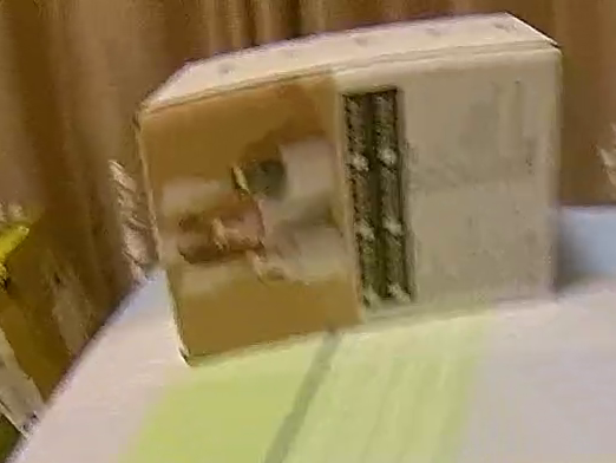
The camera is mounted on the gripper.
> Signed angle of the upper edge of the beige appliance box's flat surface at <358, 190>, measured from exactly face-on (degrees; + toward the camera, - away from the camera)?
16
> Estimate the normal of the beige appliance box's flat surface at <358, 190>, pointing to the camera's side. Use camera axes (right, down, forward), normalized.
(-0.03, 0.32, -0.95)
